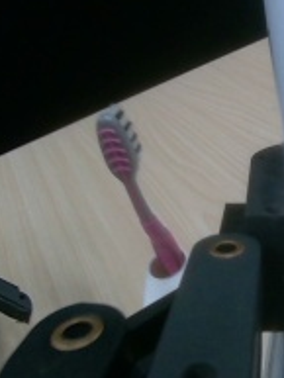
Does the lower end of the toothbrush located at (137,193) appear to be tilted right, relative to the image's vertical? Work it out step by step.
Ends: lower (176,273); upper (98,110)
Result: Yes
